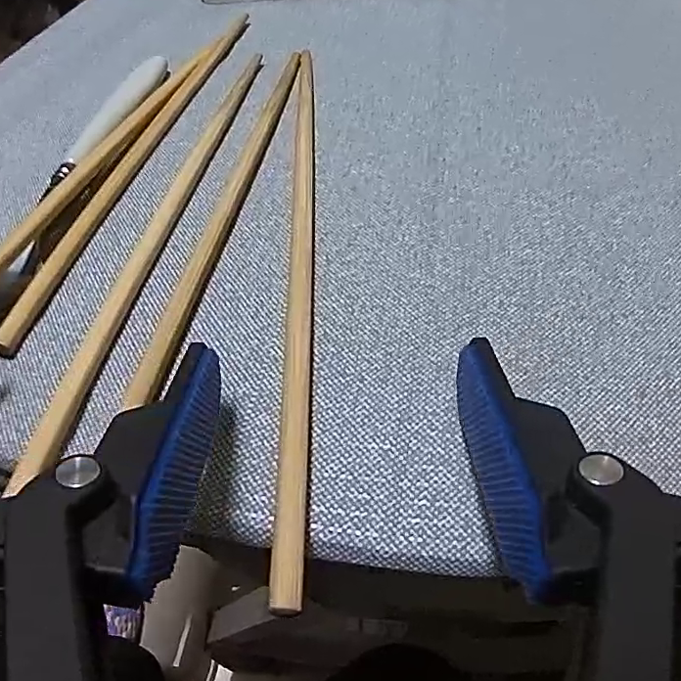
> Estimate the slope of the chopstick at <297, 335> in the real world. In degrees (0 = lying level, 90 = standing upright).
1 deg
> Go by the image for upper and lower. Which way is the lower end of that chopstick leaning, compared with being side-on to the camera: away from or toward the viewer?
toward the viewer
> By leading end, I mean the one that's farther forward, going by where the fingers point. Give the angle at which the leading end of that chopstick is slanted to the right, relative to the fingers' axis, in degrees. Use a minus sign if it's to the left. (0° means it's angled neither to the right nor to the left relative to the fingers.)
-1
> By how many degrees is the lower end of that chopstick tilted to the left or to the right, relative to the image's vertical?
to the left by 2 deg
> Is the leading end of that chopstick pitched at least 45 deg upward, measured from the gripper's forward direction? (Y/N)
N
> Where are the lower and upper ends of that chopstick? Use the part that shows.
<291, 615> and <309, 51>
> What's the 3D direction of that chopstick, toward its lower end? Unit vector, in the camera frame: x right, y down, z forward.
x=0.03, y=0.76, z=-0.65
